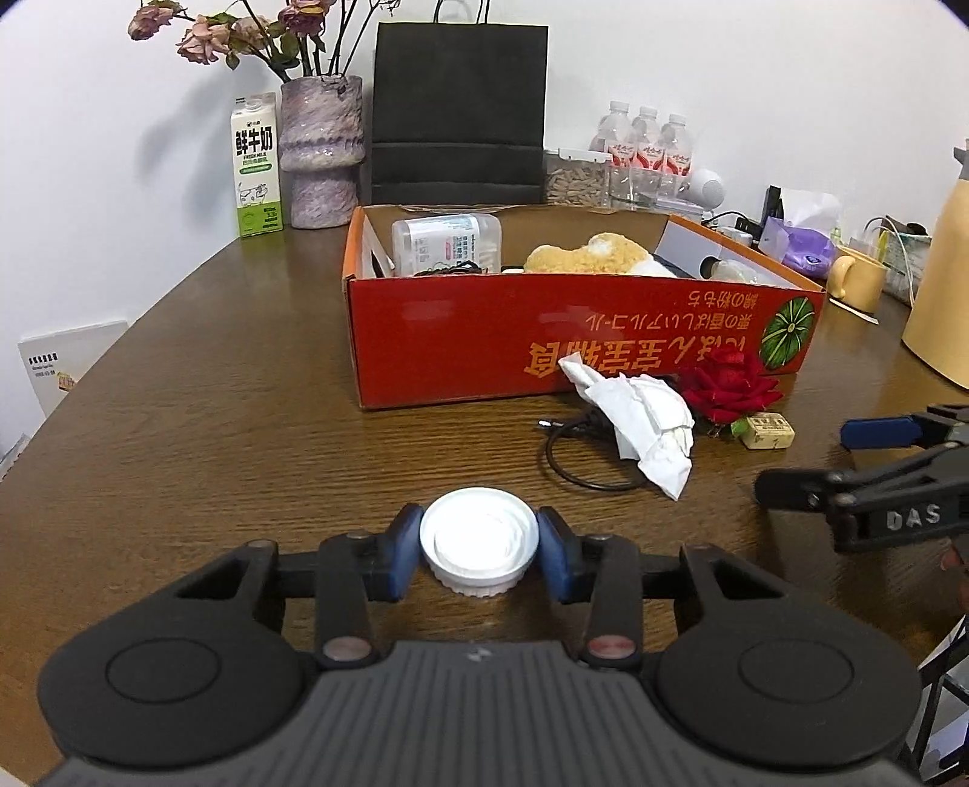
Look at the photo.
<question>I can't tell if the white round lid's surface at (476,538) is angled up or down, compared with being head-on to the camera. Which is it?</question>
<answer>up</answer>
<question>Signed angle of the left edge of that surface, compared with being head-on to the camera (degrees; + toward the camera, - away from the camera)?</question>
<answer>3</answer>
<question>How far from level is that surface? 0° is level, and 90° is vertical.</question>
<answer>11°</answer>
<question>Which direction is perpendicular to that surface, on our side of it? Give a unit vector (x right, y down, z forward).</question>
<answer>(0.06, -0.72, -0.69)</answer>
